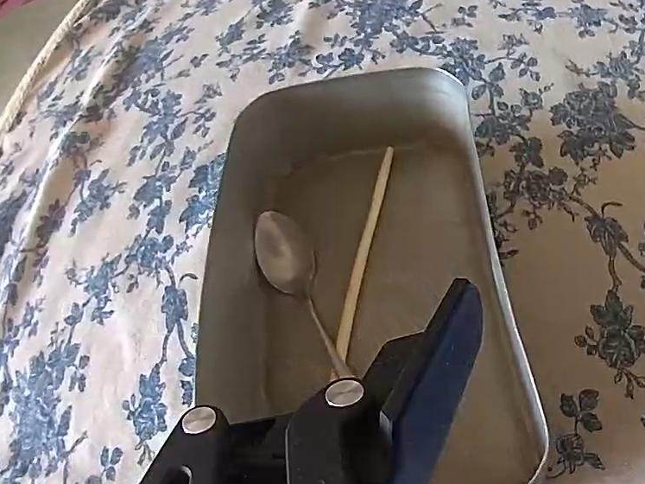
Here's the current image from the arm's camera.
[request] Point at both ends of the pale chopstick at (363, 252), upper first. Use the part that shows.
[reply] (392, 148) and (340, 356)
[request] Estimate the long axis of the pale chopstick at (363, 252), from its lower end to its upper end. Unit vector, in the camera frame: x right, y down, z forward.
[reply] [0.28, -0.83, 0.48]
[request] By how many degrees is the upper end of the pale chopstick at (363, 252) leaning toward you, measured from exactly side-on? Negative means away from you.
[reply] -31
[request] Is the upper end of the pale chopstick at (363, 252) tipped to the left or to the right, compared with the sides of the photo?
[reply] to the right
